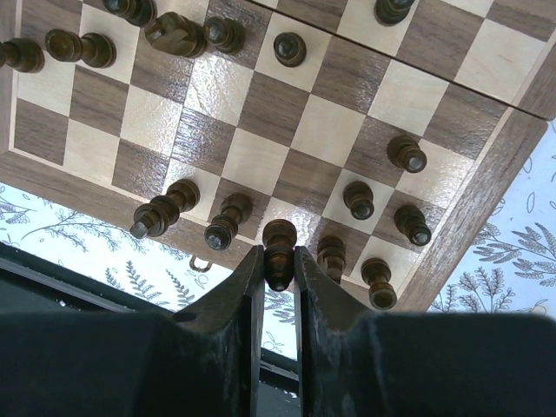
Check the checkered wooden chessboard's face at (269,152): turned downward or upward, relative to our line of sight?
down

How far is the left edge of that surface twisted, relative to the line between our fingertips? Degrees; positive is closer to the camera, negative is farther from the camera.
-6

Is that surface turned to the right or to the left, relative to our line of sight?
left

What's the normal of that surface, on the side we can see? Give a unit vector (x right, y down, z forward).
(-0.12, 0.34, -0.93)

